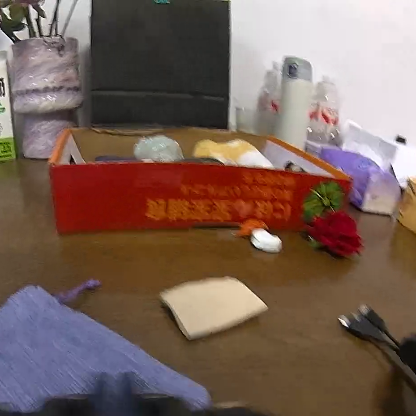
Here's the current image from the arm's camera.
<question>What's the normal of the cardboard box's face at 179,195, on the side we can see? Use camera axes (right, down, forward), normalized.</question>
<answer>x=0.28, y=0.42, z=-0.86</answer>
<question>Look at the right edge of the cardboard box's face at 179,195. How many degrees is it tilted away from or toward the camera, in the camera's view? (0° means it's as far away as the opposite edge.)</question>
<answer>13 degrees away</answer>
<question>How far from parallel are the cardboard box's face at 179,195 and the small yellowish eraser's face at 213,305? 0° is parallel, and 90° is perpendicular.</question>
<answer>87 degrees</answer>
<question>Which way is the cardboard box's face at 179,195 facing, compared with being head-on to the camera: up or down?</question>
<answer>down</answer>
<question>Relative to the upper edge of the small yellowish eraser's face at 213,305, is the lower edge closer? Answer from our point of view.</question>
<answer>yes</answer>
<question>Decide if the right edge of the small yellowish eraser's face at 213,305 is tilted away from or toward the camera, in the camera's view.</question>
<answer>away</answer>
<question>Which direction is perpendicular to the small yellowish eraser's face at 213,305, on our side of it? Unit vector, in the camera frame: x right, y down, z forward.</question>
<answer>x=0.14, y=-0.88, z=-0.45</answer>
